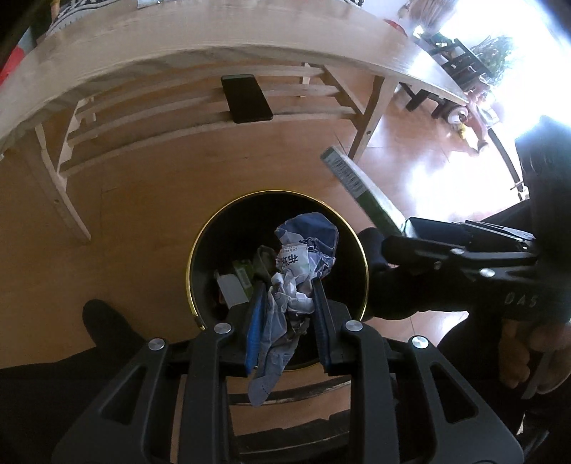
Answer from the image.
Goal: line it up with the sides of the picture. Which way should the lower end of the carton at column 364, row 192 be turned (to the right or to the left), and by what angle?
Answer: Turn it to the left by 39 degrees
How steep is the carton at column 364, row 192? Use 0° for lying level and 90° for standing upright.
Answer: 3 degrees
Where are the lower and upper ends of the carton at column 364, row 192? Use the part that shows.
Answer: column 398, row 237 and column 327, row 148
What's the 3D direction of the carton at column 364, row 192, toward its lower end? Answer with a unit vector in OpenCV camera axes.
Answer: (0.59, 0.79, -0.15)
